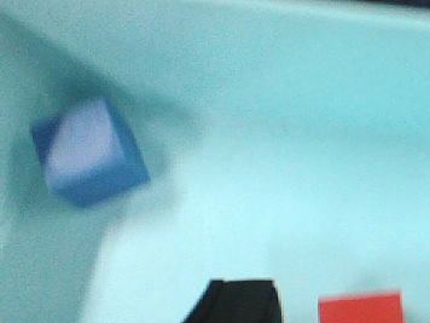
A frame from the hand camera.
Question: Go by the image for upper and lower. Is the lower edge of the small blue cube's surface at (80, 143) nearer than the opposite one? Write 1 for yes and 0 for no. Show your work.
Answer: Normal (right, down, forward): [-0.24, -0.36, -0.90]
Result: 1

